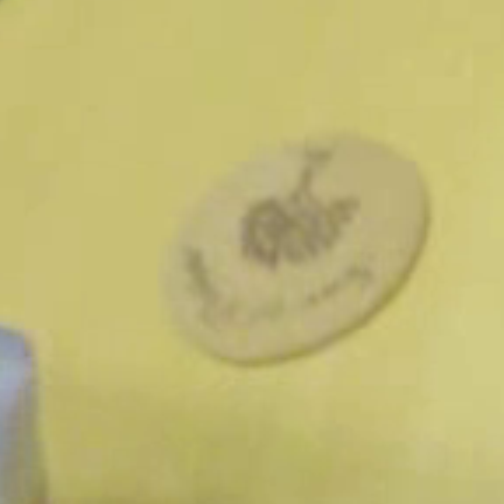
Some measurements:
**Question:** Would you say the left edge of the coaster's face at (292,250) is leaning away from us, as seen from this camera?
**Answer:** Yes

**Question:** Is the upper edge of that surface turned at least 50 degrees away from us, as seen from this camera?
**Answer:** No

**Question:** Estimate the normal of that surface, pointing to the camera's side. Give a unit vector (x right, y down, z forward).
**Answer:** [-0.41, -0.58, -0.71]

